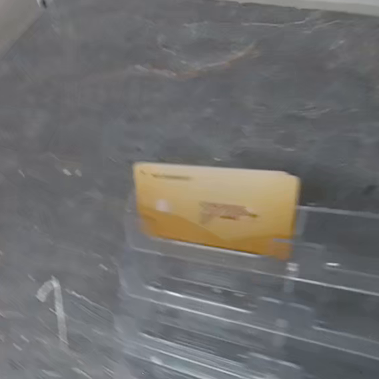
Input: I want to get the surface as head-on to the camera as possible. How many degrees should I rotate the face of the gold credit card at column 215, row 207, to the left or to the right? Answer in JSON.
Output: {"turn": "right", "degrees": 15}
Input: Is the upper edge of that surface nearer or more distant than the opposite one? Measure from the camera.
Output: Nearer
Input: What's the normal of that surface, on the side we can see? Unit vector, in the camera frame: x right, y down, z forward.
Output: x=-0.29, y=0.22, z=-0.93
